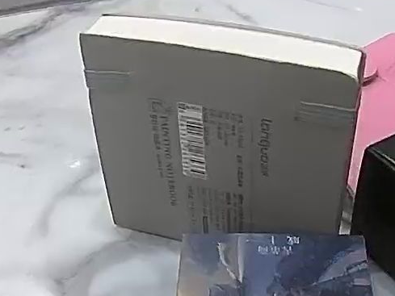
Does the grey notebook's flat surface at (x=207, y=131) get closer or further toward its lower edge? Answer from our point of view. Further
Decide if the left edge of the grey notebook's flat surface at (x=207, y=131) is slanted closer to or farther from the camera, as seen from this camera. Farther from the camera
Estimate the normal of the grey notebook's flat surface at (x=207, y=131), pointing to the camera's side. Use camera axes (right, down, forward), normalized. (-0.40, 0.57, -0.72)
